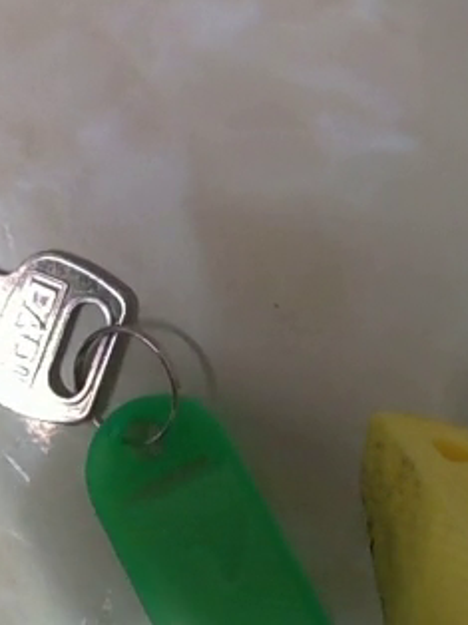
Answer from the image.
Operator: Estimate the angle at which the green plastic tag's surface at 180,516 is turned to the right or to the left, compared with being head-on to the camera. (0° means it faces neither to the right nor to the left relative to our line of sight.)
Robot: left by 8 degrees
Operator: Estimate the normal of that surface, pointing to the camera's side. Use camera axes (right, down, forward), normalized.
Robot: x=-0.07, y=-0.16, z=-0.98
